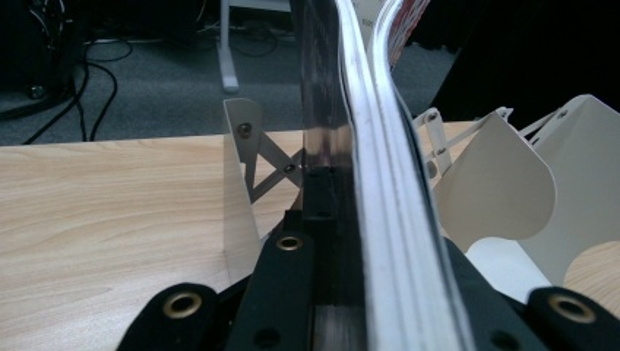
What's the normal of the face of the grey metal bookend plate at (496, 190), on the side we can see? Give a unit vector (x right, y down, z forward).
[-0.94, 0.13, -0.32]
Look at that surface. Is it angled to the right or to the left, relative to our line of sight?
left
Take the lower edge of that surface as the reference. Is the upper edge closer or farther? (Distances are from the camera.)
closer
